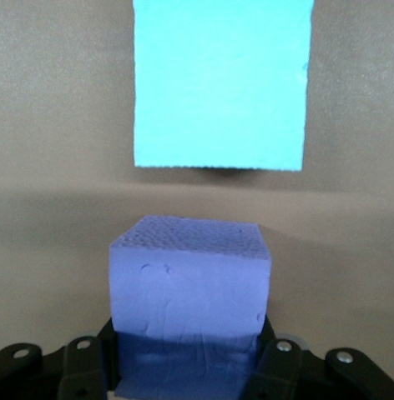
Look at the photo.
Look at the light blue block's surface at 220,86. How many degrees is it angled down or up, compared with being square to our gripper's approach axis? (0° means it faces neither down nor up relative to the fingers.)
Down by 4°

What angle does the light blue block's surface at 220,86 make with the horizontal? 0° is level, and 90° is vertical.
1°

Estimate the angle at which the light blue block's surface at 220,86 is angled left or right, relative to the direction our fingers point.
Left by 4°

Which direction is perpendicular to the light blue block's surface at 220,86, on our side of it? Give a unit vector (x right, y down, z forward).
(-0.11, 0.15, -0.98)

